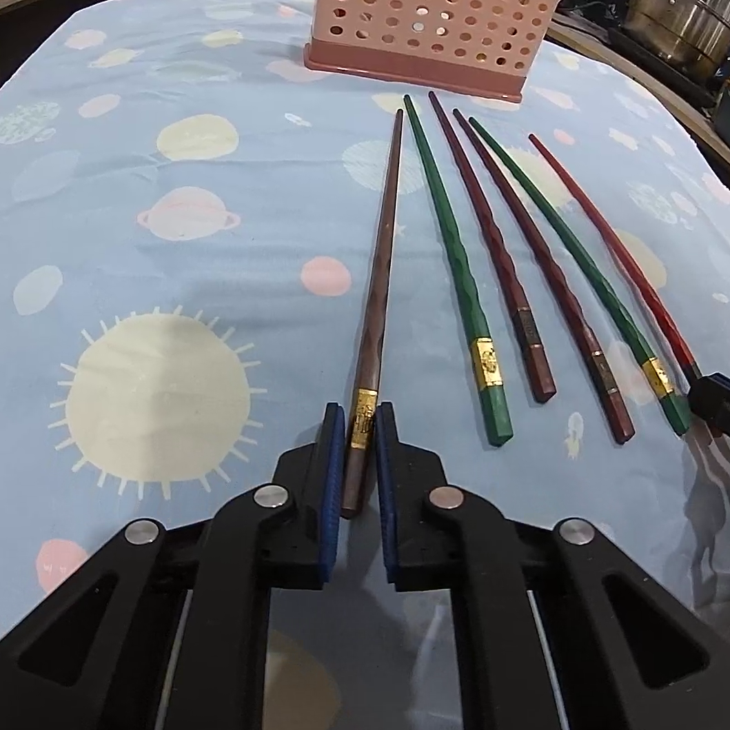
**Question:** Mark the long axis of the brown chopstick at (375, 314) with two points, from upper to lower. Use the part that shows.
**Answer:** (399, 108) and (348, 518)

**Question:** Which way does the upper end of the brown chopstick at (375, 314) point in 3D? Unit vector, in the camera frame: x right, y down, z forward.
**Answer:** (0.11, -0.85, 0.51)

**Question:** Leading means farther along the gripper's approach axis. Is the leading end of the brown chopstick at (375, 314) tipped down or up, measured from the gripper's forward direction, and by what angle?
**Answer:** 36° up

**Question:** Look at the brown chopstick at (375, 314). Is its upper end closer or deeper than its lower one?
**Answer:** deeper

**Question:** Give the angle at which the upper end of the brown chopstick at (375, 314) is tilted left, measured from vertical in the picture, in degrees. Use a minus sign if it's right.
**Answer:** -7

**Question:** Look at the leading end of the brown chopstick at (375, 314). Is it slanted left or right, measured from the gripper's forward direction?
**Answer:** right

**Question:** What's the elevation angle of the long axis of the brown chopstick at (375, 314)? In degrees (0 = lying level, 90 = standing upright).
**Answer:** 1°

